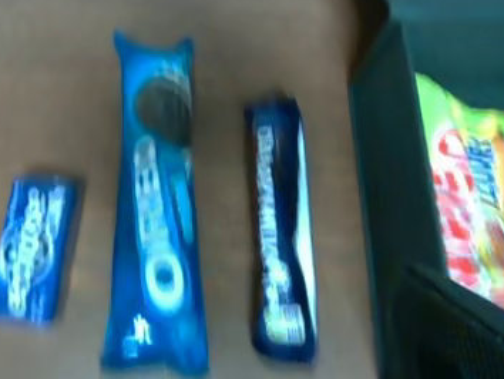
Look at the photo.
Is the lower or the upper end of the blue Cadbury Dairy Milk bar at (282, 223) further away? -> The upper end
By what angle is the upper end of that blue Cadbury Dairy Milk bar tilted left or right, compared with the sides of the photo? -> 3° left
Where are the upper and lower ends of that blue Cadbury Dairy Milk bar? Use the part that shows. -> (275, 99) and (289, 361)
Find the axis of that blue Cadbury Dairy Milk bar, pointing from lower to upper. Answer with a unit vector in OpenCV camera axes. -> [-0.02, -0.96, 0.26]
